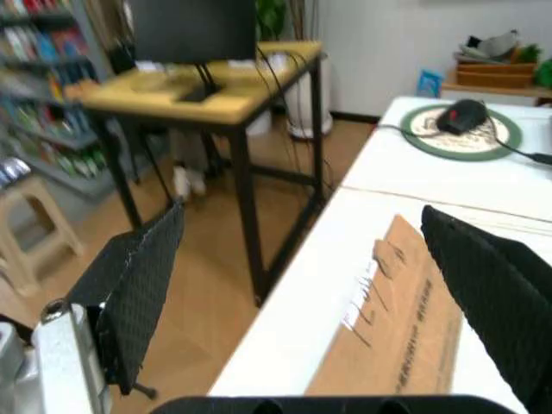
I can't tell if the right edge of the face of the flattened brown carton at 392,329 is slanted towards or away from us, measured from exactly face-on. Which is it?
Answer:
Away from us
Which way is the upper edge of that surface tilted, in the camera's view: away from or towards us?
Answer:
Away from us
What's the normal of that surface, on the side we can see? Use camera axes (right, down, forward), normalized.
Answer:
[0.35, -0.54, -0.76]
